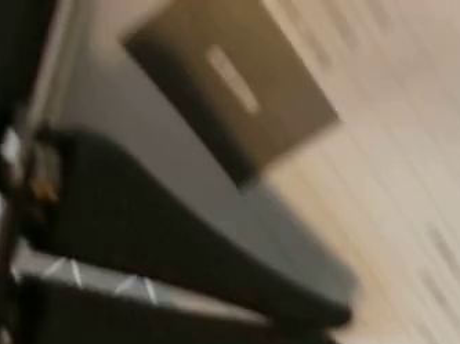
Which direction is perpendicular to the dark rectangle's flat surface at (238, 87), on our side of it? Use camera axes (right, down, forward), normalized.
[0.05, 0.22, -0.97]

